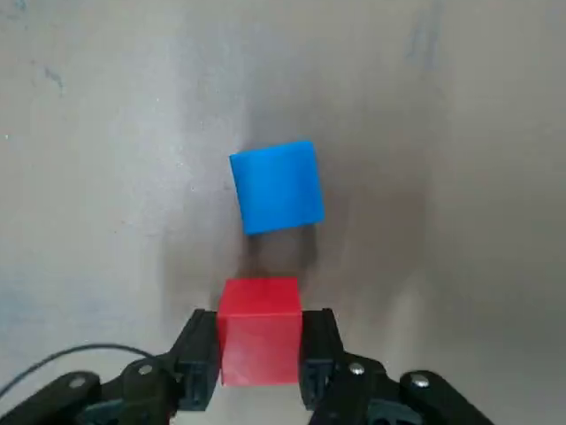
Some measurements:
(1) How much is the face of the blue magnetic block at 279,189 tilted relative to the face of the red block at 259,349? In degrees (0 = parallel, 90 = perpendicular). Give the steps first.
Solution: Normal (right, down, forward): [0.06, 0.18, -0.98]
Other normal: [-0.02, 0.23, -0.97]
Result: 5 deg
